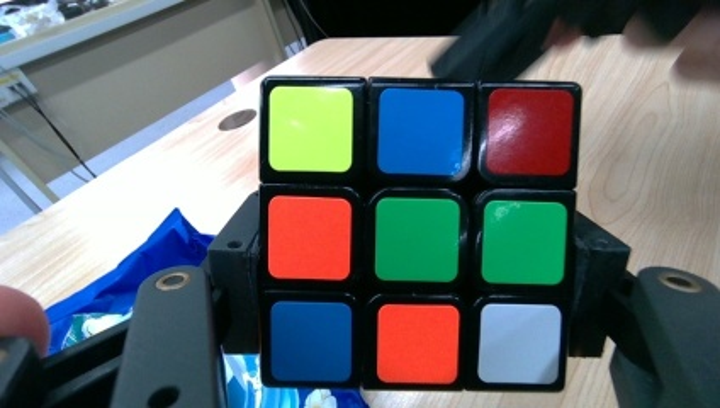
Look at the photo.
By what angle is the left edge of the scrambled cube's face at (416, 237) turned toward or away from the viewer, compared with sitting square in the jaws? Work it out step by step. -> Normal (right, down, forward): [-0.04, 0.06, -1.00]
Line between the fingertips: [1.00, 0.01, 0.00]
Result: 2° away from the viewer
